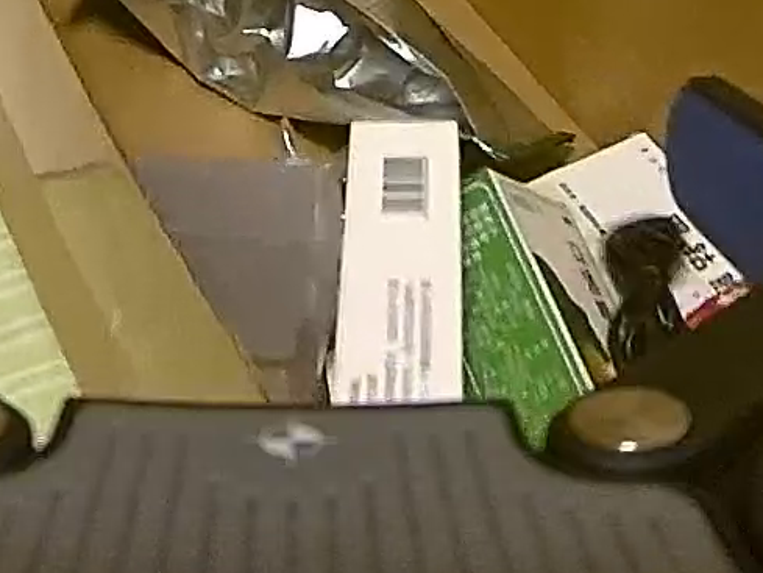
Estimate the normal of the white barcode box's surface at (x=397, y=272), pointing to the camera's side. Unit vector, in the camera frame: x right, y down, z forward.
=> x=-0.04, y=-0.54, z=-0.84
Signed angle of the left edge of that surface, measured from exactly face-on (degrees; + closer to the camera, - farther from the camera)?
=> -2
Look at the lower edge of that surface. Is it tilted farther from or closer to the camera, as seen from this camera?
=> Closer
